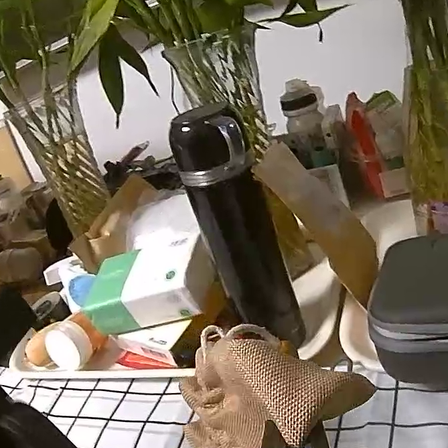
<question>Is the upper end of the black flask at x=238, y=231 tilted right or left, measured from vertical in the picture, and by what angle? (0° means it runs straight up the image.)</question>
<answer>left by 21 degrees</answer>
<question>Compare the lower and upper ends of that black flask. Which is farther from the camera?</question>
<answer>lower</answer>
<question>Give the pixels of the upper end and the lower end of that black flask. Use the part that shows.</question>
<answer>x=193, y=109 and x=284, y=352</answer>
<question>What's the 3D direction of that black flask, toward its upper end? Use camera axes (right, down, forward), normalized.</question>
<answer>[-0.33, -0.84, -0.44]</answer>
